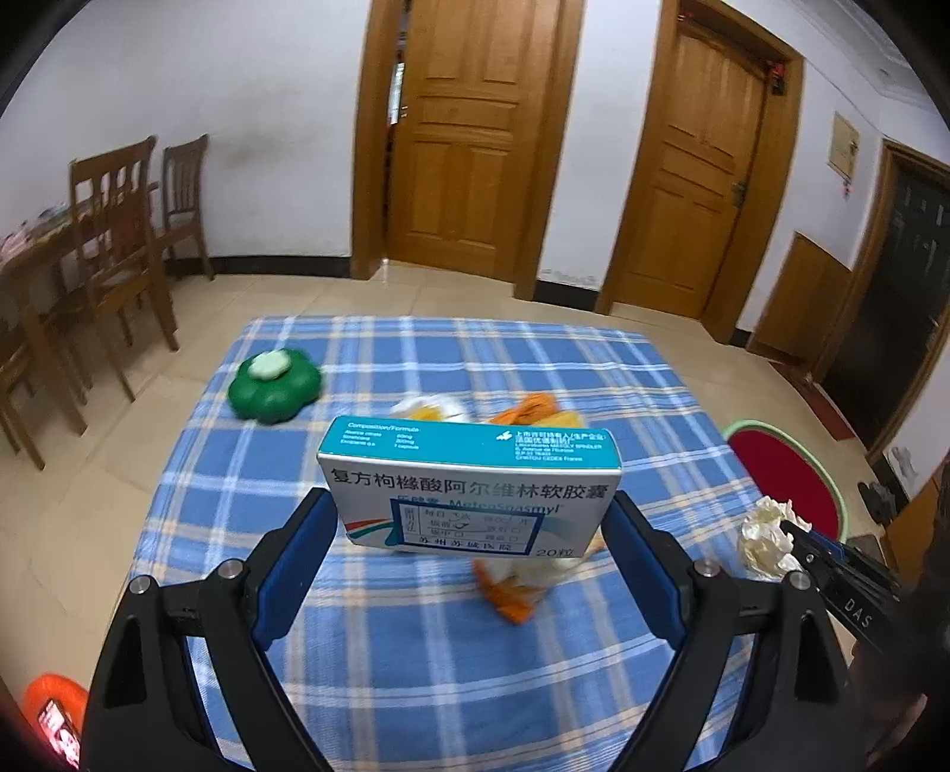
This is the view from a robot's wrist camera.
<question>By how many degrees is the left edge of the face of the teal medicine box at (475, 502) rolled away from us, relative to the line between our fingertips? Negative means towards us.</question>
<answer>4</answer>
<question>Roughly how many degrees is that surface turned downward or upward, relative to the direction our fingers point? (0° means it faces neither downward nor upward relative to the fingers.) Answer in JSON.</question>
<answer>{"direction": "down", "degrees": 20}</answer>
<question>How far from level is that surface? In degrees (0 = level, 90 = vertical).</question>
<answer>85°</answer>
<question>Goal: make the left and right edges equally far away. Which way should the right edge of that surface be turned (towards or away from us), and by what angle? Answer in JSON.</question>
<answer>{"turn": "away", "degrees": 5}</answer>
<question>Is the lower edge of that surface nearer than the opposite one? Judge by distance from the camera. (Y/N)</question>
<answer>N</answer>
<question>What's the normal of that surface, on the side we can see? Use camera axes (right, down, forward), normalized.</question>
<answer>(-0.05, 0.55, -0.83)</answer>
